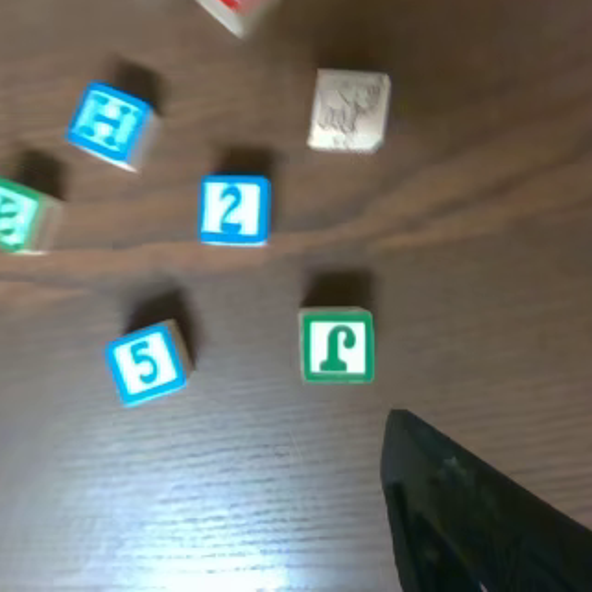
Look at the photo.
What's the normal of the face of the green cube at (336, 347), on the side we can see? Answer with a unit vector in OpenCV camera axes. [0.04, 0.06, -1.00]
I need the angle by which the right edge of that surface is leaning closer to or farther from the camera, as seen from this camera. 6 deg farther
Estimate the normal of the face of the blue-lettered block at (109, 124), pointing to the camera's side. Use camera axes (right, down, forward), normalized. [0.03, 0.05, -1.00]
